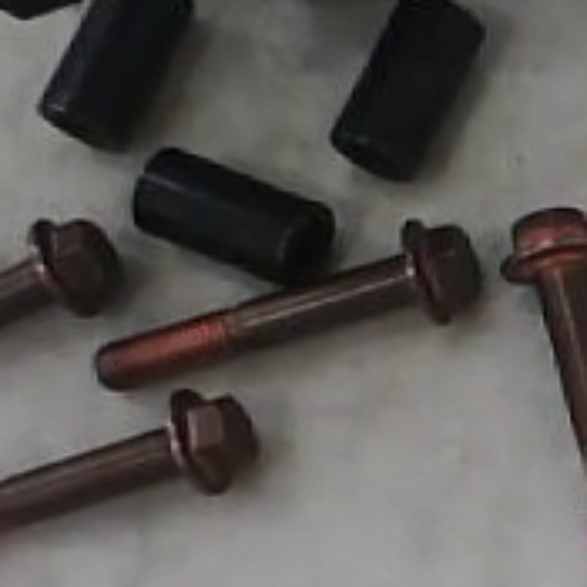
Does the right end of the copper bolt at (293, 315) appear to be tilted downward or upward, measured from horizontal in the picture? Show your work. Ends: right (478, 260); left (97, 374)
Result: Upward
